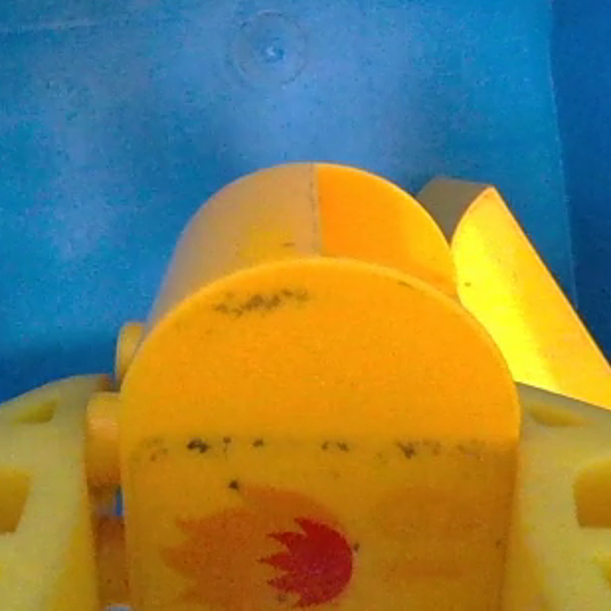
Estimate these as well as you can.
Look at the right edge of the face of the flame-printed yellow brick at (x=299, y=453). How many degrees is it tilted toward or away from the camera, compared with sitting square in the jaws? 2 degrees away
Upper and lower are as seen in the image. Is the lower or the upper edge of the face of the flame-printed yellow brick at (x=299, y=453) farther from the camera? lower
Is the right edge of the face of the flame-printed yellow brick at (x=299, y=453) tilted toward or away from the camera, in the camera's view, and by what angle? 3 degrees away
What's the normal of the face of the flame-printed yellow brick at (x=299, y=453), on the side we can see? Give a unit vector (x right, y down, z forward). (0.05, 0.46, -0.89)
